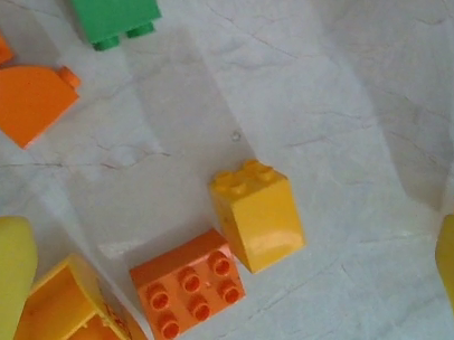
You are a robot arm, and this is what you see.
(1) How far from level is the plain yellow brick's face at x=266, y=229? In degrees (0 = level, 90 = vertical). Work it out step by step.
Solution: Normal (right, down, forward): [0.37, 0.24, -0.90]
Up: [0.39, 0.24, -0.89]
Result: 1 degree
